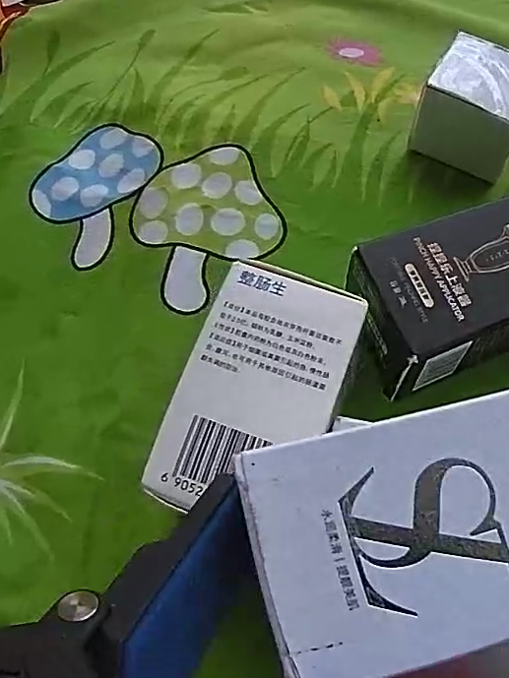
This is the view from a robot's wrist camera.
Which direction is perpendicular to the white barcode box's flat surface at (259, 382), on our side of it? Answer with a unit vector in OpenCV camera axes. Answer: (-0.10, -0.39, -0.91)
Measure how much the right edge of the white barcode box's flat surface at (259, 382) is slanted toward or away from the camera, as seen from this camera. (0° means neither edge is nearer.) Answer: toward by 6 deg
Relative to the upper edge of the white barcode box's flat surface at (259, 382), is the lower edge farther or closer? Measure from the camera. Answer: closer
